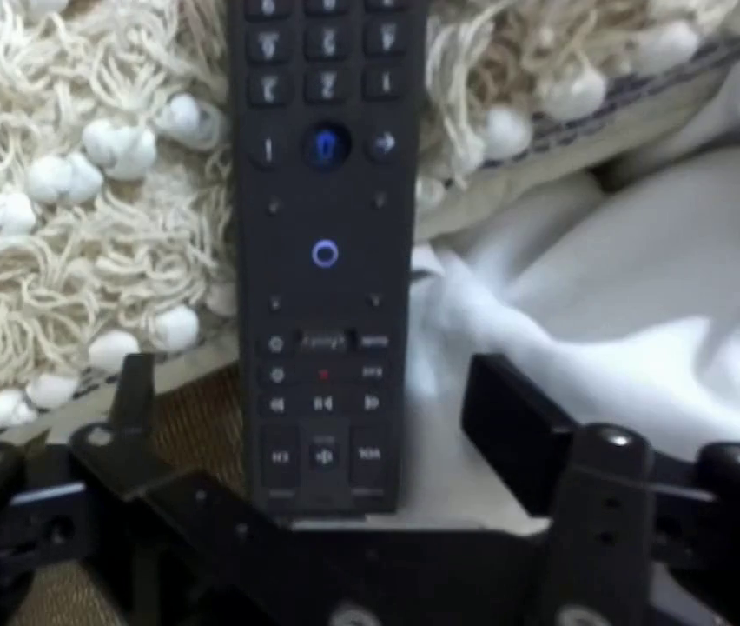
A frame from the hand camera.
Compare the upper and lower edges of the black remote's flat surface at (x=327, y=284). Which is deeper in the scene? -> lower
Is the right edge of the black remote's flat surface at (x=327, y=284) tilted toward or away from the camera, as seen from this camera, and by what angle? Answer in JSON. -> {"direction": "away", "degrees": 6}
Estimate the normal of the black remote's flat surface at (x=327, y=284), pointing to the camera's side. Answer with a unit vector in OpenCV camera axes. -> x=0.17, y=0.28, z=-0.95
